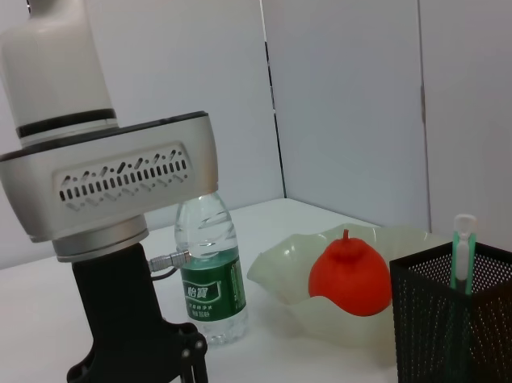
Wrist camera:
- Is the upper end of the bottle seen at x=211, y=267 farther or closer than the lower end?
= closer
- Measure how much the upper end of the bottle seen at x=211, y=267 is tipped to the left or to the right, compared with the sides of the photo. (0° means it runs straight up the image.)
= left by 10 deg
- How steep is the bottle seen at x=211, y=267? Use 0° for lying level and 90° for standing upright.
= 85 deg
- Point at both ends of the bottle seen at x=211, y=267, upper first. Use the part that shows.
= x=199, y=195 and x=225, y=344
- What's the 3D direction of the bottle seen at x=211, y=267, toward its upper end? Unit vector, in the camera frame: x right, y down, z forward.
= x=-0.15, y=-0.98, z=-0.14
